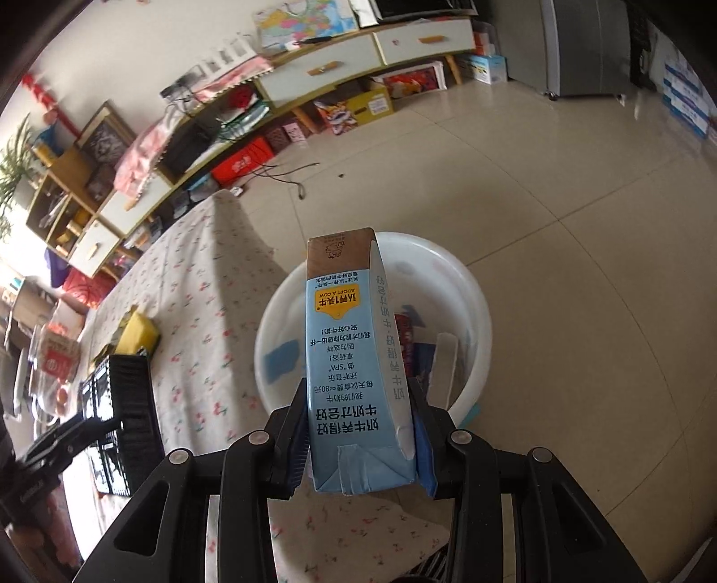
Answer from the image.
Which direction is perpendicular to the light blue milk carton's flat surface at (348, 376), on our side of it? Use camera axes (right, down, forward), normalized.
[-0.10, -0.56, -0.82]

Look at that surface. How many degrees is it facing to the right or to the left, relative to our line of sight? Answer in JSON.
{"direction": "left", "degrees": 8}

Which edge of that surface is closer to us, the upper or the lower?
lower

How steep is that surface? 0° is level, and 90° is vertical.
13°

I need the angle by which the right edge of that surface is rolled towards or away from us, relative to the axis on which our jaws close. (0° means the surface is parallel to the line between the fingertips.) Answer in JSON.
{"direction": "towards", "degrees": 6}

